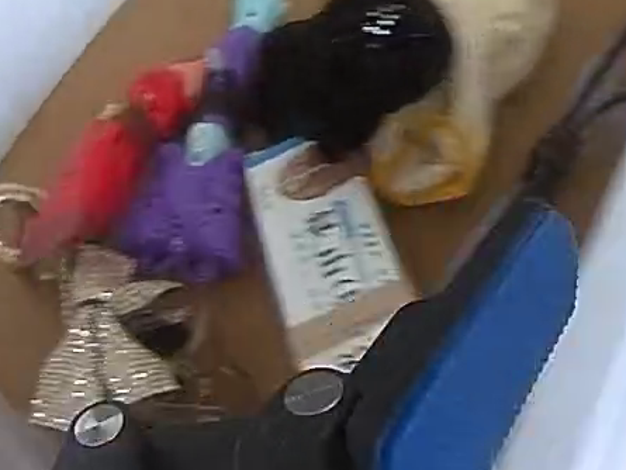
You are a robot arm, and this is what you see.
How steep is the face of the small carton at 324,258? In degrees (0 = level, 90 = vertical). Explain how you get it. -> Normal (right, down, forward): [-0.30, -0.54, -0.78]
Up: [-0.35, -0.48, -0.80]
Result: 5 degrees.
